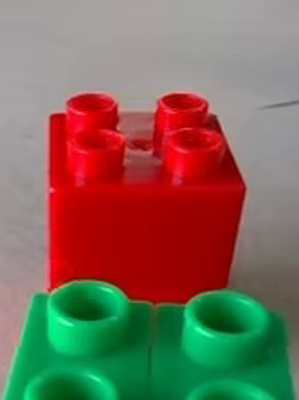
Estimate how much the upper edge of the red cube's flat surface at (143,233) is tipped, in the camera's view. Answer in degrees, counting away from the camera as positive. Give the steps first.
Normal (right, down, forward): [0.04, 0.36, -0.93]
Result: -24
